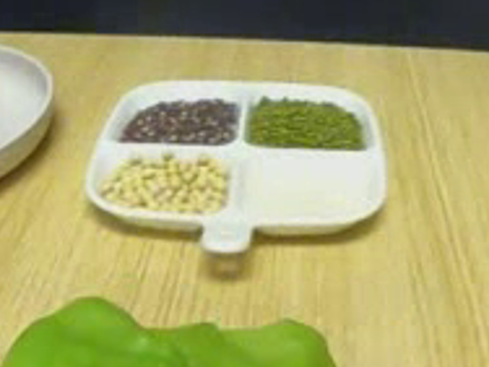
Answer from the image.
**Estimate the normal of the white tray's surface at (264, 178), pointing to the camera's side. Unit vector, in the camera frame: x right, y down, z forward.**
(0.02, -0.83, -0.56)

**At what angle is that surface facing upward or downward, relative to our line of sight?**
Upward by 57°.

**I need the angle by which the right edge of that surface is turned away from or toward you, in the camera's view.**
Away from me by 3°.

